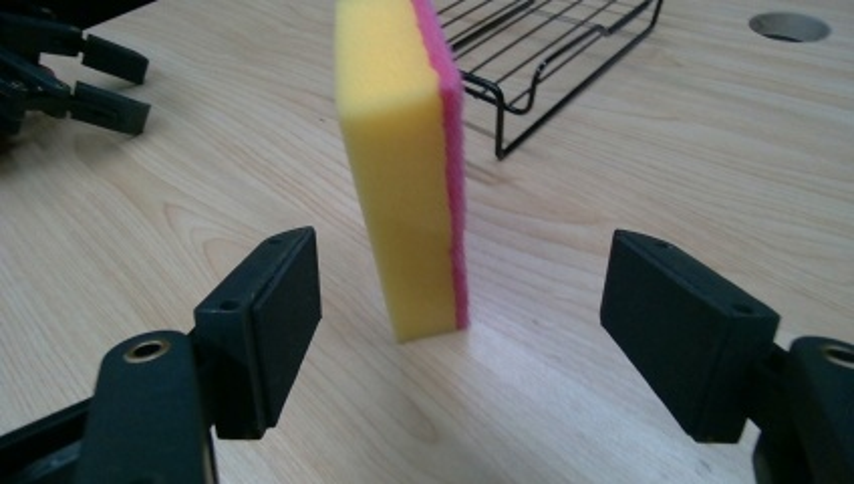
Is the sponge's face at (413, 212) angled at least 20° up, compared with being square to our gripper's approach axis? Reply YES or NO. NO
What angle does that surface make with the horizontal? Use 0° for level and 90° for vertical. 89°.
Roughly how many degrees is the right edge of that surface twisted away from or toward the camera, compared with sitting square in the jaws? Away from the camera by 10°.
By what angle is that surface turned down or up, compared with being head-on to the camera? Down by 45°.
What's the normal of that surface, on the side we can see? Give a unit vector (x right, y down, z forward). (0.18, 0.74, -0.65)
